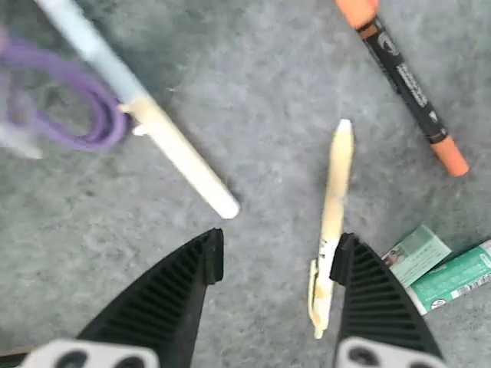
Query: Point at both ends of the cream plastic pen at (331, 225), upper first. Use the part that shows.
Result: (350, 119) and (311, 337)
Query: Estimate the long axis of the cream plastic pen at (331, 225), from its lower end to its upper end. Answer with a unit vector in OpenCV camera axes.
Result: x=0.10, y=-0.96, z=-0.26
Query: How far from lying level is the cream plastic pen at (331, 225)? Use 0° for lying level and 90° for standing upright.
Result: 3°
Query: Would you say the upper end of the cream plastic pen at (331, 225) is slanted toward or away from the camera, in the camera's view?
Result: Toward the camera
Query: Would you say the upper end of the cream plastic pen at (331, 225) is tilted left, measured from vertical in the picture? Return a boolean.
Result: False
